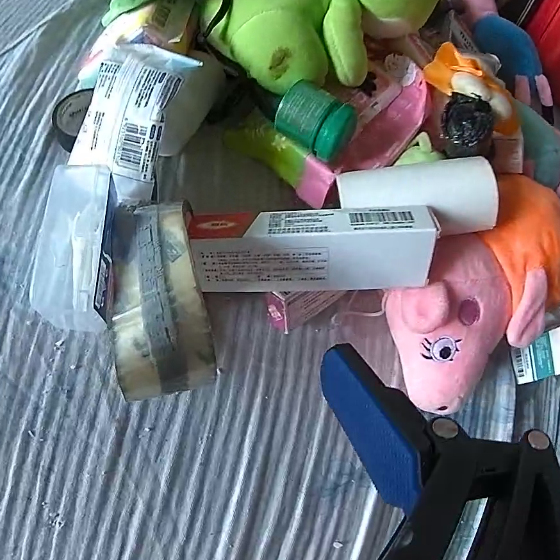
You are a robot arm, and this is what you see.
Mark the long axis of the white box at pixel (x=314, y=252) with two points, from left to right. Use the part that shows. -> (x=189, y=256) and (x=438, y=246)
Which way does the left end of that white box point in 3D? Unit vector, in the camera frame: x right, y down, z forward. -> (-1.00, 0.01, 0.06)
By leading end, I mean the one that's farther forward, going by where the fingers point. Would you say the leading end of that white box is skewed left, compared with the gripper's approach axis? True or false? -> true
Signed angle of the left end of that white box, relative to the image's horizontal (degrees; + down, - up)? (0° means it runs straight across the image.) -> 2
